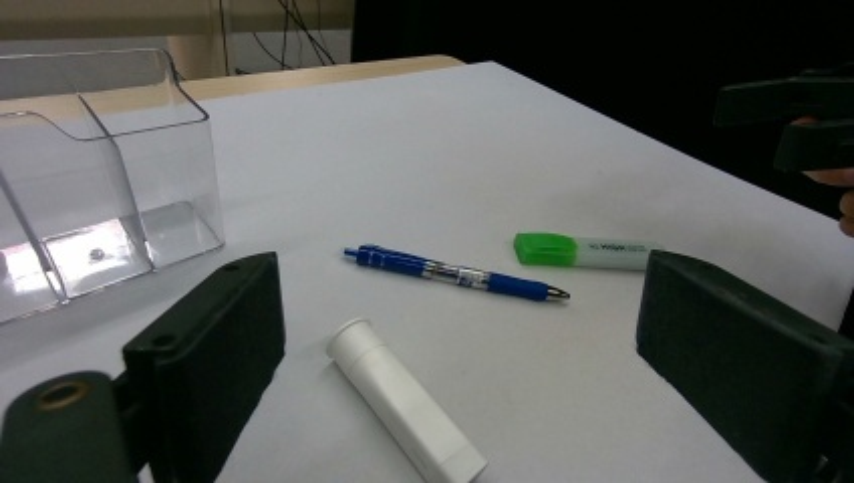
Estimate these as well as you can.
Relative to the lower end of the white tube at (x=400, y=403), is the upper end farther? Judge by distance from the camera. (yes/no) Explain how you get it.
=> Ends: upper (x=336, y=331); lower (x=471, y=481)
Axis, lower to upper (right, down, forward): x=-0.69, y=-0.56, z=0.46
Result: yes
